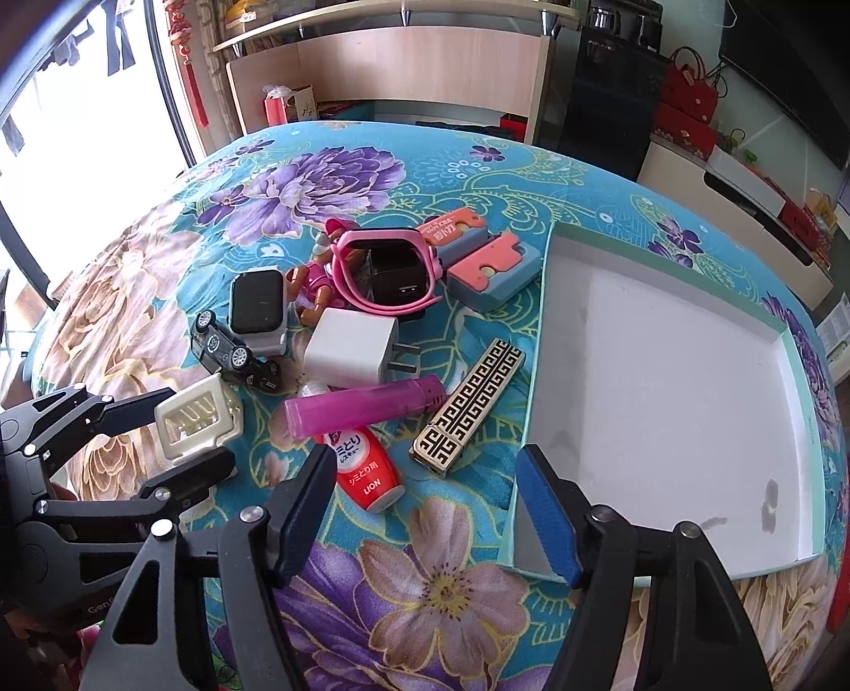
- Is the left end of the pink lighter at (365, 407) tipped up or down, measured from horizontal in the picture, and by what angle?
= 13 degrees down
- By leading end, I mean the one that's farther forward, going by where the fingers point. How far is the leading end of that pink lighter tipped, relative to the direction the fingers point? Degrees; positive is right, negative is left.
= 58
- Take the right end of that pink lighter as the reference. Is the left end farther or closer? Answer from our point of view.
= closer
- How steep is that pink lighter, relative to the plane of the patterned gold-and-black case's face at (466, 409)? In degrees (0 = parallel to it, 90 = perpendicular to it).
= 21 degrees
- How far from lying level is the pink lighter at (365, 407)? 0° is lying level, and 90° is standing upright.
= 21 degrees
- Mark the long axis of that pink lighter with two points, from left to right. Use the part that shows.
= (285, 424) and (445, 388)
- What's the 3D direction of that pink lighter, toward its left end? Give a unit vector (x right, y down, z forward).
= [-0.85, 0.13, -0.52]
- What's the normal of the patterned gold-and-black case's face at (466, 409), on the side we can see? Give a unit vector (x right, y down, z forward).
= [-0.01, -0.59, -0.81]
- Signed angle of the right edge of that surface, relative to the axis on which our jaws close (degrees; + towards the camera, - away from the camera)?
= 1
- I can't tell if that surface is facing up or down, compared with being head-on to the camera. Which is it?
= up
